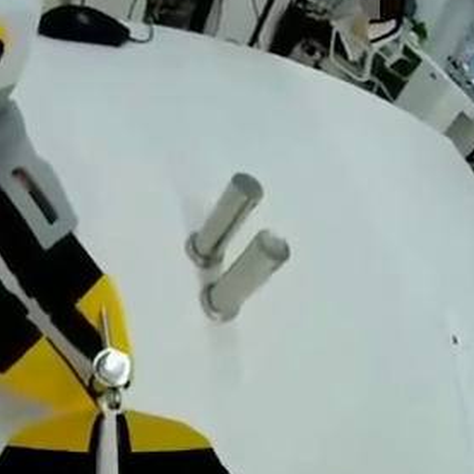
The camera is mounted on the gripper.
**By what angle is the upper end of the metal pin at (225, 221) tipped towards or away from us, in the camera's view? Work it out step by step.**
Ends: upper (253, 177); lower (195, 263)
Axis, lower to upper (right, down, forward): (0.45, -0.59, -0.67)
Result: Towards by 42 deg.

